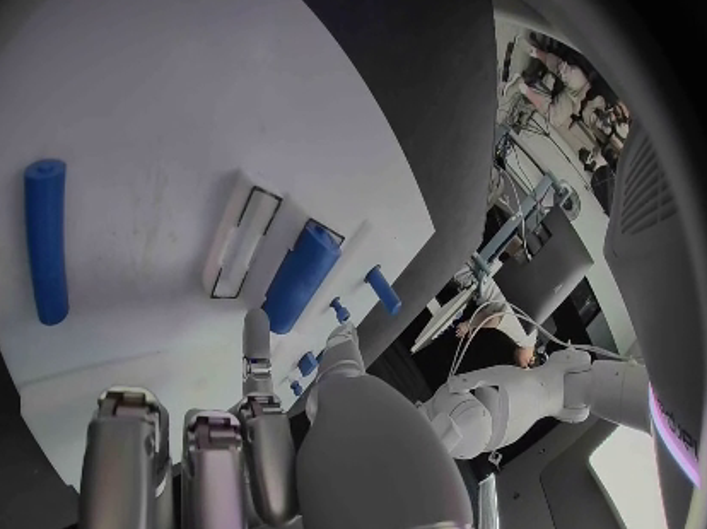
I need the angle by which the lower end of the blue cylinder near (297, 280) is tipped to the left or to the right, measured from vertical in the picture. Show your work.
Ends: lower (270, 327); upper (327, 232)
Result: left by 31°
